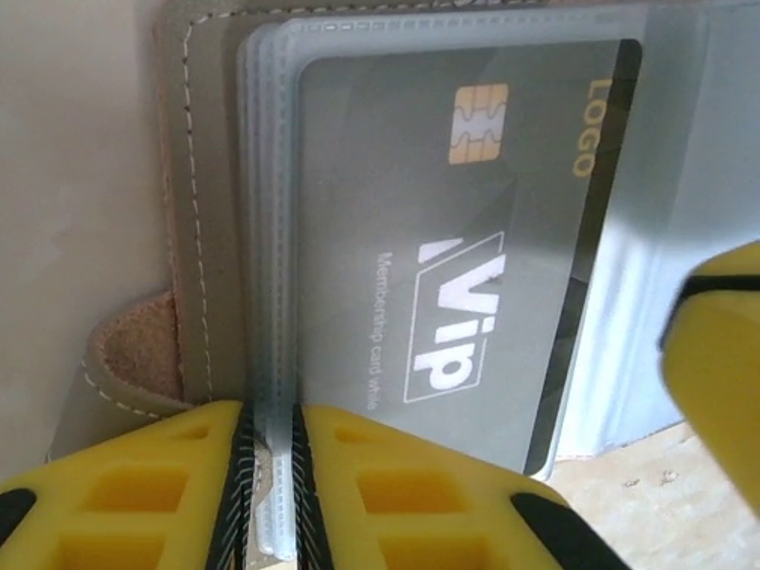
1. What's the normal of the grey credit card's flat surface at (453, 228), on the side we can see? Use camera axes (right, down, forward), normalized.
(0.47, 0.44, -0.76)
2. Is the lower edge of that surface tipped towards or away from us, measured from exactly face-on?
away
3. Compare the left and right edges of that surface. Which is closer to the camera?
left
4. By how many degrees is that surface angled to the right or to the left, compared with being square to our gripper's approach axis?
19 degrees right
